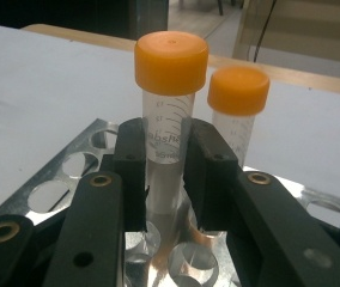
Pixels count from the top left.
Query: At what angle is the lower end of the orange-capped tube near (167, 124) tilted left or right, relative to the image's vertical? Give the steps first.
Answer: Ends: lower (161, 213); upper (173, 31)
Result: left by 4 deg
